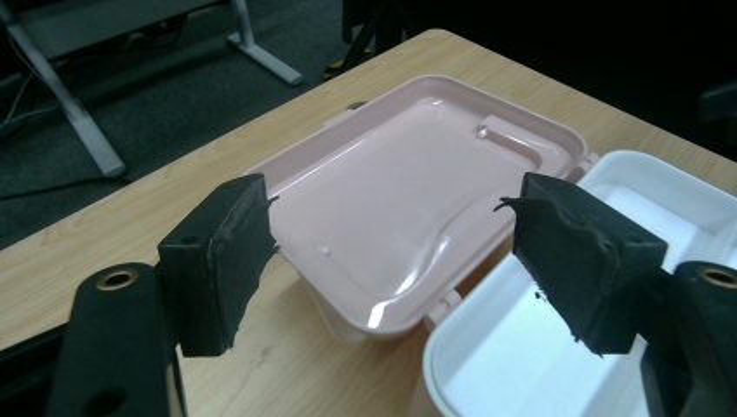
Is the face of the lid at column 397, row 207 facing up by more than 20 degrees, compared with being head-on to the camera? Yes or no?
yes
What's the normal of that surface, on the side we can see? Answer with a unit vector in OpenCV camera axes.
(-0.08, -0.63, -0.77)
